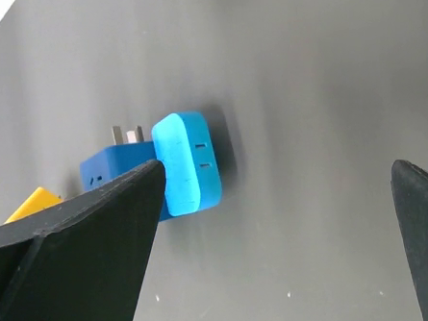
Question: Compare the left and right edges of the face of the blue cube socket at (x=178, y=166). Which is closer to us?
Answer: right

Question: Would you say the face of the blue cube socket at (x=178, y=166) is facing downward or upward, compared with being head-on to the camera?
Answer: down

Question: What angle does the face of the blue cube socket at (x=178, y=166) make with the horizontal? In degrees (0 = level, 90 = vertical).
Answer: 1°

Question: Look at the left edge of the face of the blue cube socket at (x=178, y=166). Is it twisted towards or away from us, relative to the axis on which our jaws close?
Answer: away

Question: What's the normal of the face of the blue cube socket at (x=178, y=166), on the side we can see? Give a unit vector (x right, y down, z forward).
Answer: [-0.77, 0.12, -0.63]

